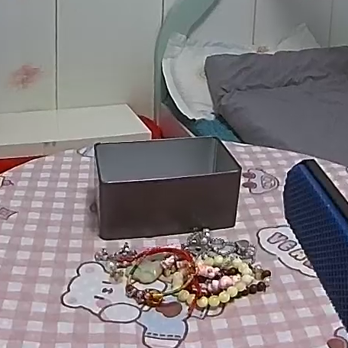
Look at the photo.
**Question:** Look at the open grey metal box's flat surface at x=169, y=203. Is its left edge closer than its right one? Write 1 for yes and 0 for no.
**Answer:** 1

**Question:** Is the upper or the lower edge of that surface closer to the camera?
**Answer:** Upper

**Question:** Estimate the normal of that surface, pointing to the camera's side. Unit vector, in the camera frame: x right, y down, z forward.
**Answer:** (0.23, 0.45, -0.86)

